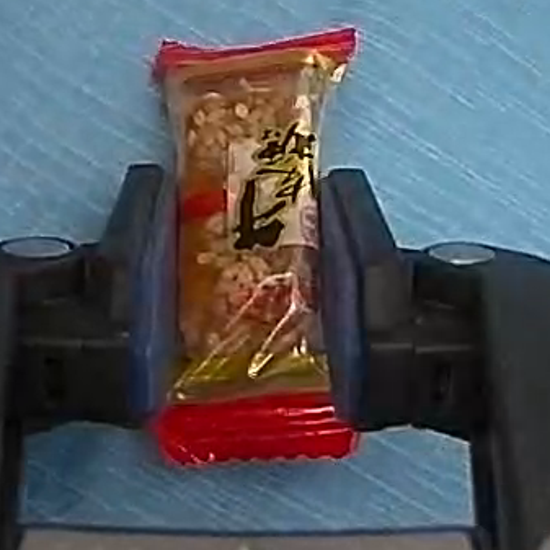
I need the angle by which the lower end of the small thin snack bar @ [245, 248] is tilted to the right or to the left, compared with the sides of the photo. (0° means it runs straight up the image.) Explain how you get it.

Ends: lower [249, 465]; upper [242, 29]
Result: 1° right

